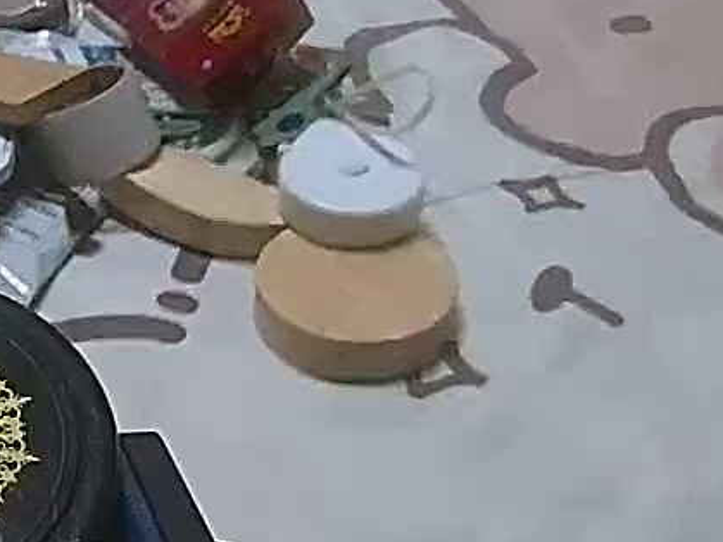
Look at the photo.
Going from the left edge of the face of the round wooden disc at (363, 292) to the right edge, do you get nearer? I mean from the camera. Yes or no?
No.
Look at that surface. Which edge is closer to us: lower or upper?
Lower.
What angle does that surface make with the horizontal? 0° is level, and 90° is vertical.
3°.
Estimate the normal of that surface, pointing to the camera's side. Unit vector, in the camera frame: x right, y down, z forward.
(0.09, -0.79, -0.60)
